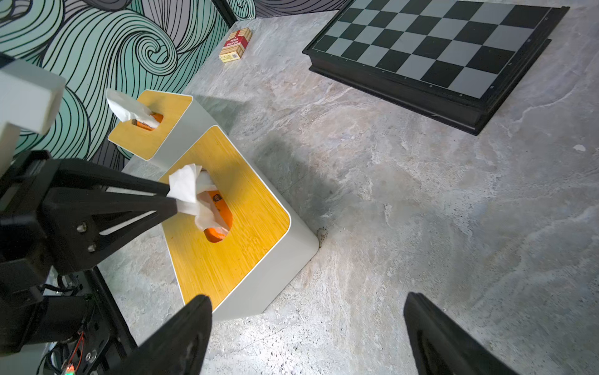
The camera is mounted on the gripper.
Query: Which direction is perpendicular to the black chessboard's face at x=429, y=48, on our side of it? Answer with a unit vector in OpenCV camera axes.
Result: [-0.38, -0.38, -0.84]
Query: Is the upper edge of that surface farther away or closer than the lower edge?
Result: farther away
